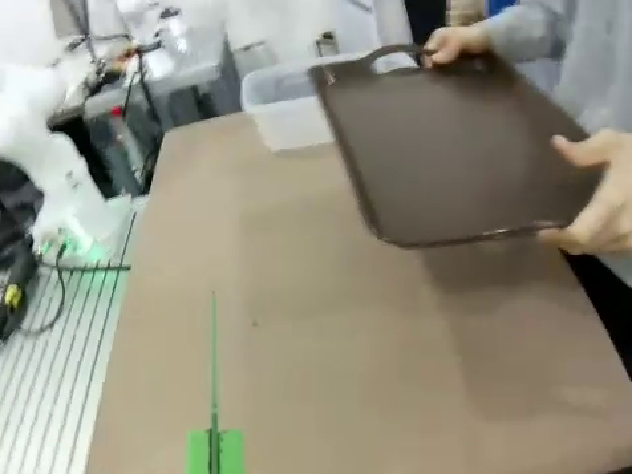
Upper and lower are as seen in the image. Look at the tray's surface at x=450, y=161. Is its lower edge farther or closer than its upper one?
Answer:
Closer
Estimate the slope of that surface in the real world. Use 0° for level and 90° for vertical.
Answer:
3 deg
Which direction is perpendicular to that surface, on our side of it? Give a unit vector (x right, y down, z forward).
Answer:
(-0.12, -0.74, -0.66)
